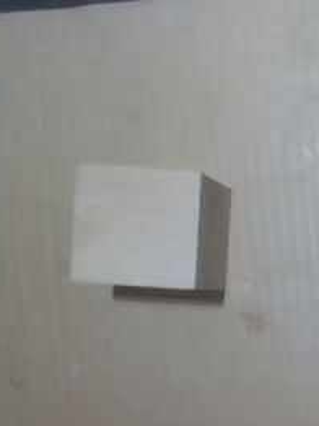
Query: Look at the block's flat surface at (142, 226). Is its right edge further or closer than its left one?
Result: closer
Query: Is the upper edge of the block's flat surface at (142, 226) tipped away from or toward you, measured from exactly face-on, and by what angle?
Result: 4° away from me
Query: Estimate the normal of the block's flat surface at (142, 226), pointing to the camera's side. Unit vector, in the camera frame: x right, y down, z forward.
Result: [-0.31, -0.09, -0.95]
